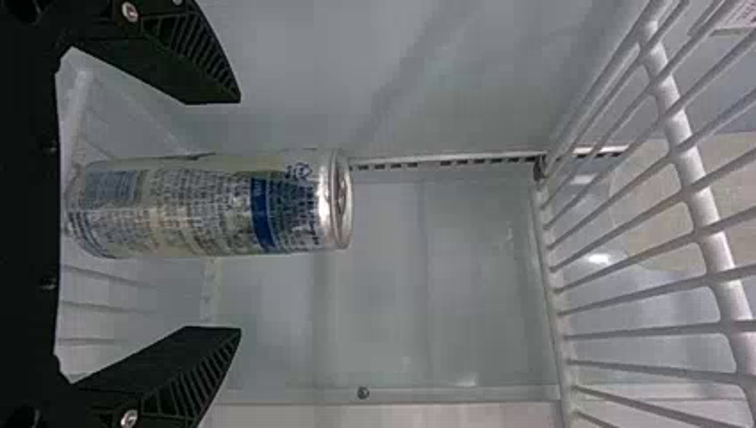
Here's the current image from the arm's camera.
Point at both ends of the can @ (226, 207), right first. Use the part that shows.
(352, 201) and (65, 214)
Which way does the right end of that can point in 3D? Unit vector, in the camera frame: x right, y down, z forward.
[0.99, -0.04, -0.11]
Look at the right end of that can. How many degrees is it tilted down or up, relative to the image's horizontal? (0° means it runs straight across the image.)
3 degrees up
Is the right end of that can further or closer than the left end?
closer
